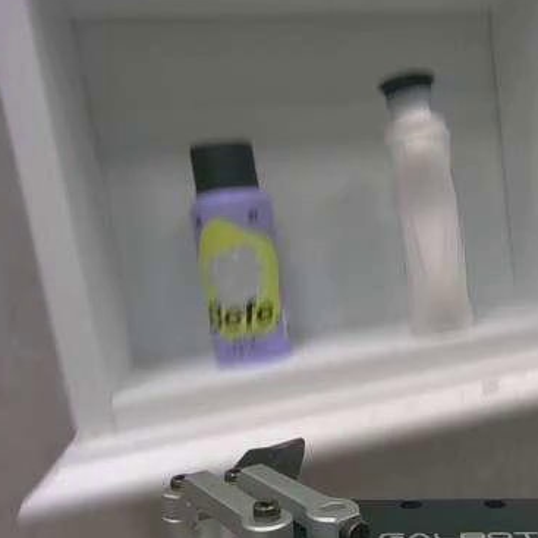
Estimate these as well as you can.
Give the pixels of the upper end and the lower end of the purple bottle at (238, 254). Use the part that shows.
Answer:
(222, 142) and (254, 361)
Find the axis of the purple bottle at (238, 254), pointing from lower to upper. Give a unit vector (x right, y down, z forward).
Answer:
(-0.13, -0.99, -0.01)
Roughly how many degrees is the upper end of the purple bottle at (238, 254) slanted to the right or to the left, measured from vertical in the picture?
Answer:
to the left by 8 degrees
